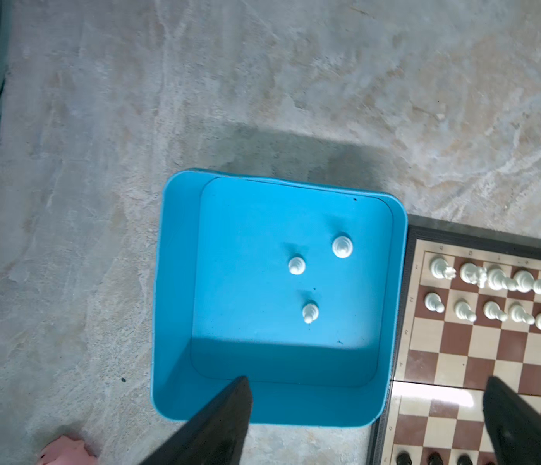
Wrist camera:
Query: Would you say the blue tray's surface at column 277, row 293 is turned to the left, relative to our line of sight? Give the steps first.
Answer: Normal (right, down, forward): [-0.25, 0.05, -0.97]
Result: yes
